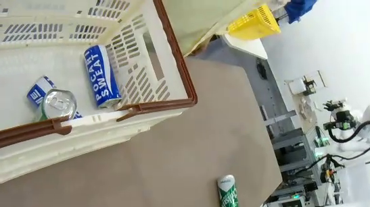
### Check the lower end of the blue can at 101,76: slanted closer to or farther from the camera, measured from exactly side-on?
Closer to the camera

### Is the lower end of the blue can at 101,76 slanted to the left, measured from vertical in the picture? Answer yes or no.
No

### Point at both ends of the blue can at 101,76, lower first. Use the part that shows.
110,105 and 92,46

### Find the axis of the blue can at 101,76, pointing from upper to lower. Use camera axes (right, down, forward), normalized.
[0.35, 0.93, -0.14]

